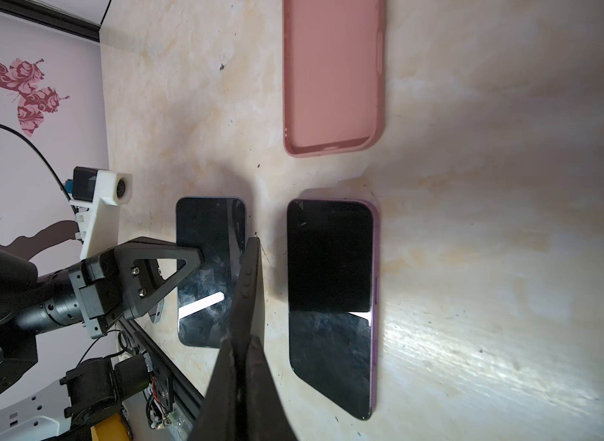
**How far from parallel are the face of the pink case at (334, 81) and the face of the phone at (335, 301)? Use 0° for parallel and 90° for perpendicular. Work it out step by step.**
Normal (right, down, forward): [-0.59, 0.11, -0.80]
Other normal: [-0.60, 0.12, -0.79]
Result: 1 deg.

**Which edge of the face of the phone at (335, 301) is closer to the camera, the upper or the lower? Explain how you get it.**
Normal (right, down, forward): [-0.60, 0.12, -0.79]
Result: The upper edge.

